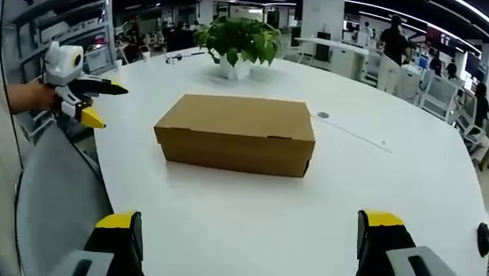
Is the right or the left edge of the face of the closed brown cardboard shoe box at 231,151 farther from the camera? The left edge
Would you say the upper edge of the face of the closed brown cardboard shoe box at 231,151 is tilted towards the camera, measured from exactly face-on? Yes
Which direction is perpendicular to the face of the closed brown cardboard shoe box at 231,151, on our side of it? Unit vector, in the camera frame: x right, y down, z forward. [-0.17, 0.61, -0.78]
